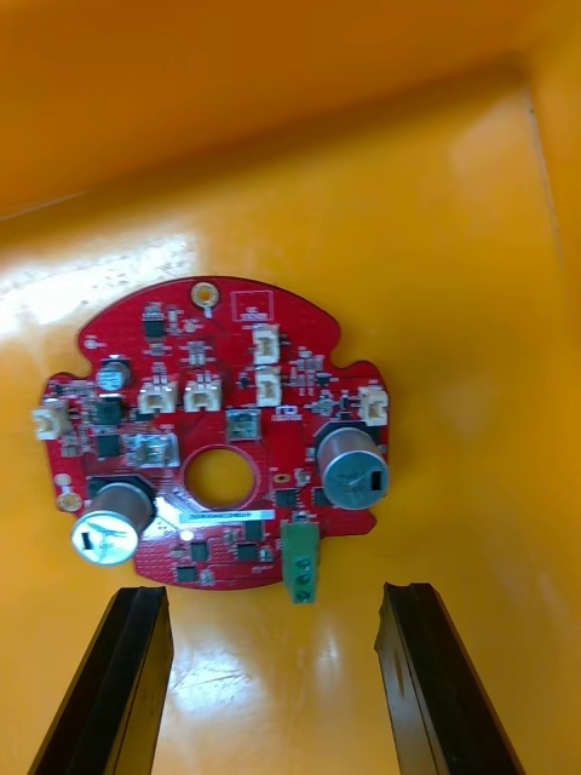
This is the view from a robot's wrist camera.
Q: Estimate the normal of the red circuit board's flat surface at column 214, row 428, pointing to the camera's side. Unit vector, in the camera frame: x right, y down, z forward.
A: [0.05, 0.32, -0.95]
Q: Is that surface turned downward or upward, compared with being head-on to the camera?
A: Downward
